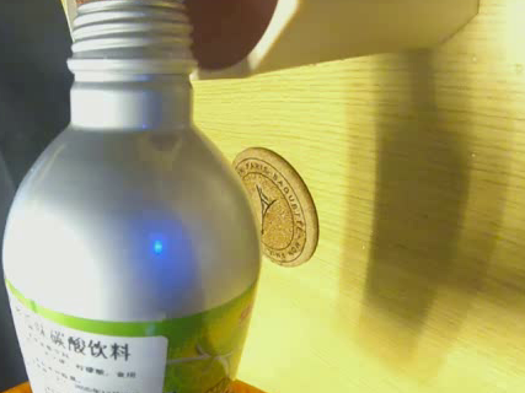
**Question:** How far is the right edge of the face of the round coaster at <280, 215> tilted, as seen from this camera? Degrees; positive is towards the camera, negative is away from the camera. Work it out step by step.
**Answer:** Normal (right, down, forward): (-0.74, 0.31, -0.60)
Result: 49

